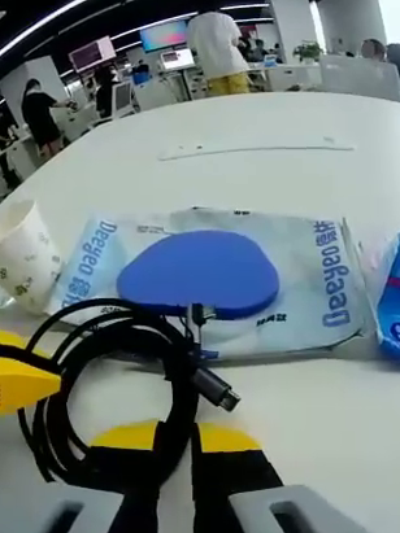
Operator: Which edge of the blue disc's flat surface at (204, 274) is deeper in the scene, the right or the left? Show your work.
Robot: Normal (right, down, forward): [-0.19, -0.68, -0.71]
Result: Left.
